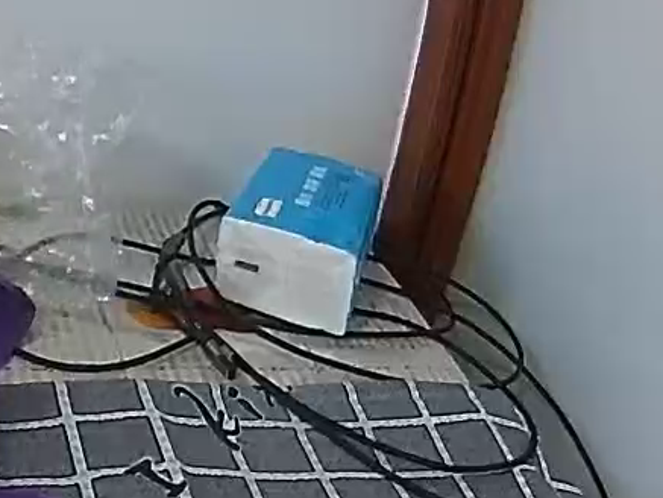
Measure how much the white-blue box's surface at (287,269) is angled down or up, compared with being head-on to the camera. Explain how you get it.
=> Normal (right, down, forward): [-0.15, 0.33, -0.93]
Result: 21° down
